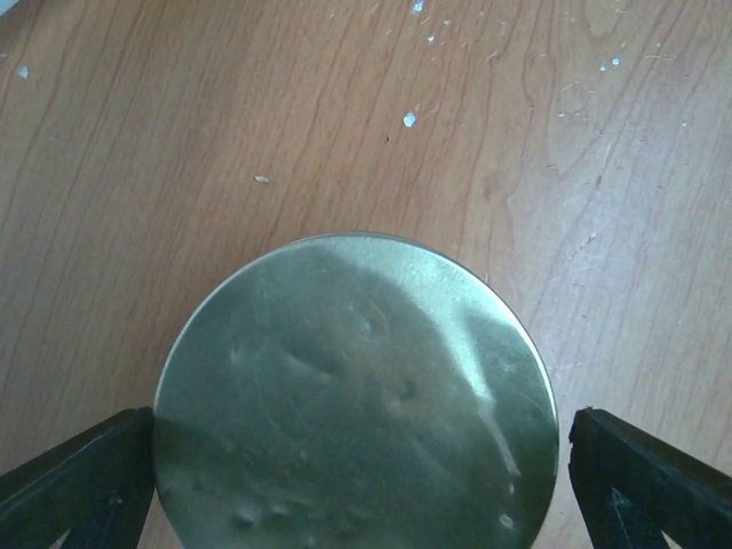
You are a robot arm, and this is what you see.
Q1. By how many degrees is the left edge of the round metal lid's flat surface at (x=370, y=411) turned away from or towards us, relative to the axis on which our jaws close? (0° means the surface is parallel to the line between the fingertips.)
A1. 1 deg away

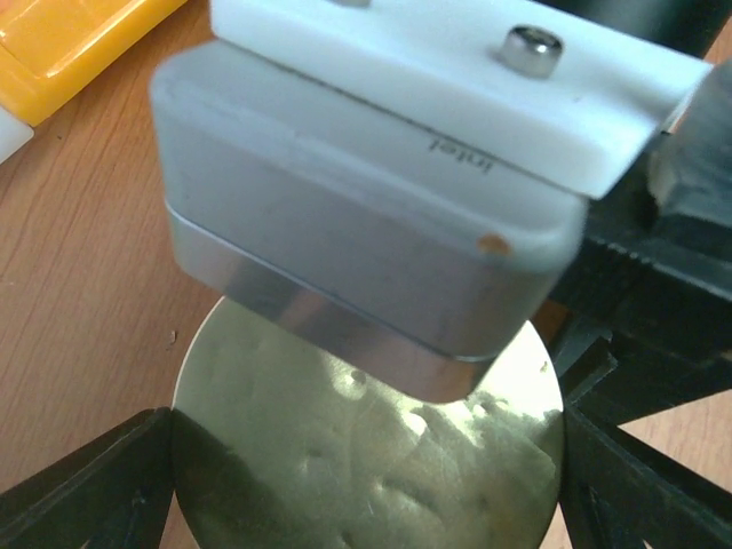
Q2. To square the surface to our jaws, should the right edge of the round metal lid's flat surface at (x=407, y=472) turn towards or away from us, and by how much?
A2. turn it 1 deg towards us

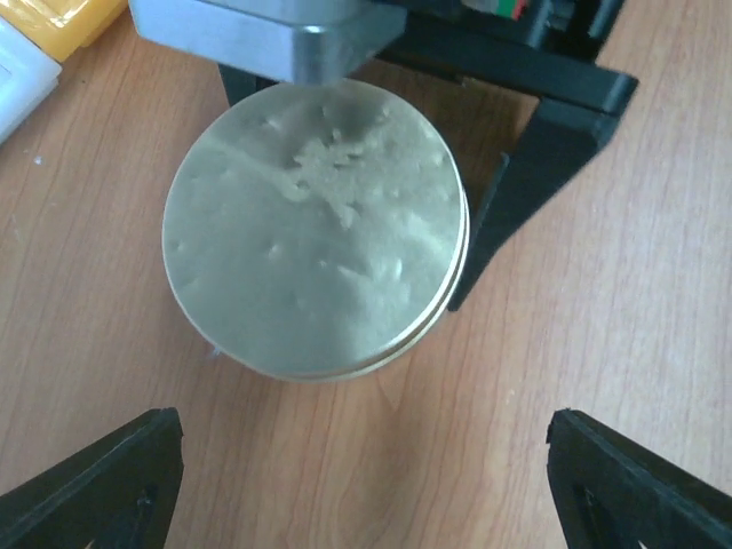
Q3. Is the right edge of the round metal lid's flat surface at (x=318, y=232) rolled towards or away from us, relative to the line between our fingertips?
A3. towards

